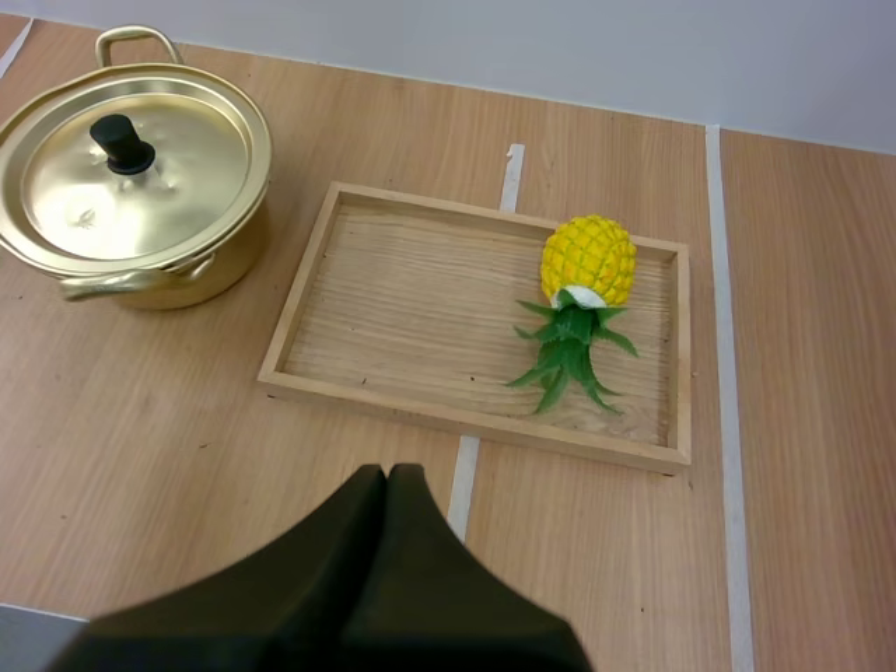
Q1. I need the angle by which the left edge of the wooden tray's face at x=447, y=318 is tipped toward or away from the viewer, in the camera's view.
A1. toward by 2°

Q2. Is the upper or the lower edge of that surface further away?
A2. upper

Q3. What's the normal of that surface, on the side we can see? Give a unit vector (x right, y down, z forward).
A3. [0.03, -0.43, -0.90]

